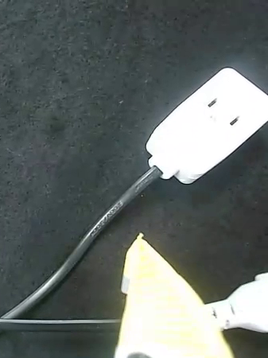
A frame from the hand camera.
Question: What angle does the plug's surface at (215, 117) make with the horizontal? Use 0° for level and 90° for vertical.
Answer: 2°.

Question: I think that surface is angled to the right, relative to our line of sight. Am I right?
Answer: Yes.

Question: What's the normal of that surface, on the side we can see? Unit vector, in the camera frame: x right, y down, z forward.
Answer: (0.20, -0.27, -0.94)

